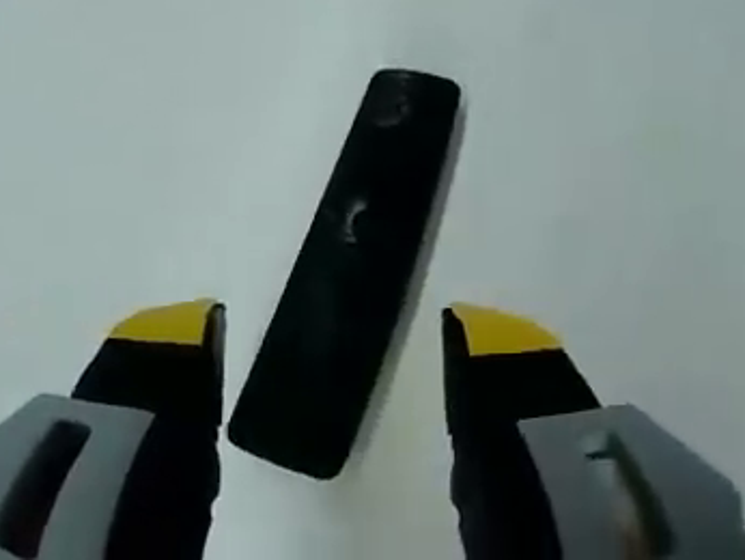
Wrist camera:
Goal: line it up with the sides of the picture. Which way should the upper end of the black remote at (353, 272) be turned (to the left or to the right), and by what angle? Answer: Turn it 19° to the left
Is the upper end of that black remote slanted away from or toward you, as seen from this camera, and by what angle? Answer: 16° away from me
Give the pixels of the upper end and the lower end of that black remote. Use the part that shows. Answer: (417, 71) and (280, 465)
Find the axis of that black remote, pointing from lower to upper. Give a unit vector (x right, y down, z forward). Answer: [0.29, -0.93, 0.22]
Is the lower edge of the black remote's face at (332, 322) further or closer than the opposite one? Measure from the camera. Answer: Closer
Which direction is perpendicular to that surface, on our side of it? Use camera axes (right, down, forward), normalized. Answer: [-0.05, -0.25, -0.97]
